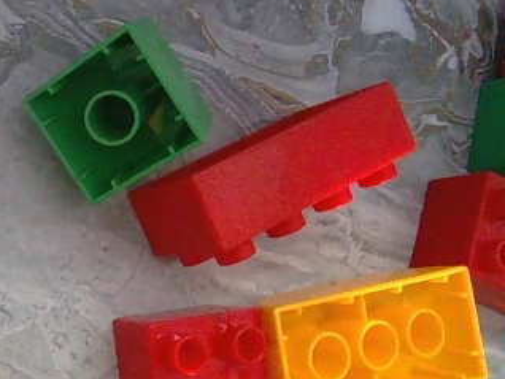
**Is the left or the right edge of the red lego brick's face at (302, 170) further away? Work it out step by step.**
Normal (right, down, forward): (0.59, -0.12, -0.80)
Result: Right

